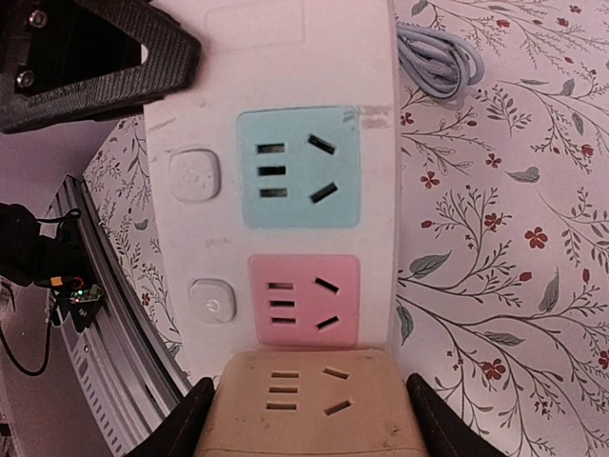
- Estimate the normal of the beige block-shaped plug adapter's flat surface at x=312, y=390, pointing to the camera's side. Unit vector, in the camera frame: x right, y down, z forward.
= [-0.03, -0.96, -0.29]
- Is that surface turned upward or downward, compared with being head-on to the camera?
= Up.
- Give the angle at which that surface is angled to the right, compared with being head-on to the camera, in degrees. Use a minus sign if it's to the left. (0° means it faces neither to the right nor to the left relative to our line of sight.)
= -2
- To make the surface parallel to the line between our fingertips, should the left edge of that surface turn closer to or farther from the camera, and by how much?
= 0 deg.
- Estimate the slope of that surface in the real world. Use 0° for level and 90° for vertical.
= 56 deg.
